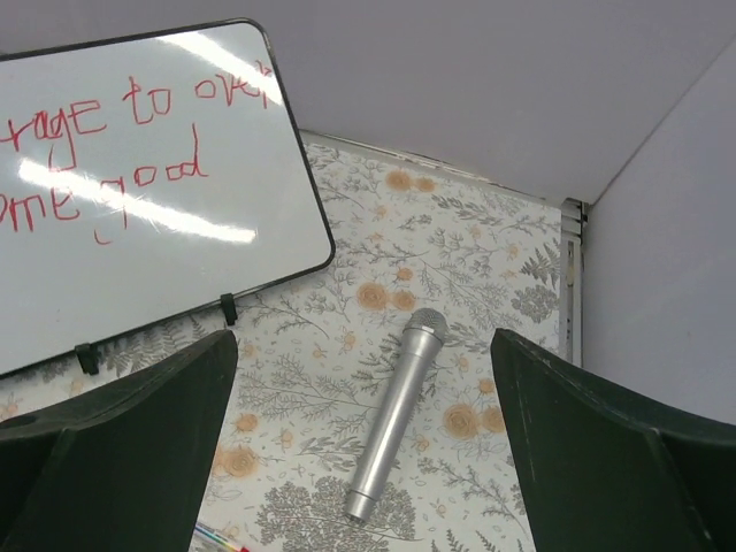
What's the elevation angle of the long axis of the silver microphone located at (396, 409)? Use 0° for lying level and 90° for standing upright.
5 deg

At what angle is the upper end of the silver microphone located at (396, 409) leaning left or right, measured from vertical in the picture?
20 deg right

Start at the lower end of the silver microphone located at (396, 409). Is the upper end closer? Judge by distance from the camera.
no

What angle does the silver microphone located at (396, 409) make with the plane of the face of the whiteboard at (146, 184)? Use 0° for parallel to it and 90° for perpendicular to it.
19 deg

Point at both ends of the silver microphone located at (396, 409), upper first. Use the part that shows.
(433, 309) and (355, 519)

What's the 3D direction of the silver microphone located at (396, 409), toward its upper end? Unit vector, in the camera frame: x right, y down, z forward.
x=0.37, y=-0.81, z=0.45

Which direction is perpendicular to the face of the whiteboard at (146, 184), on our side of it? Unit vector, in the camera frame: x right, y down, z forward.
x=0.32, y=0.02, z=-0.95

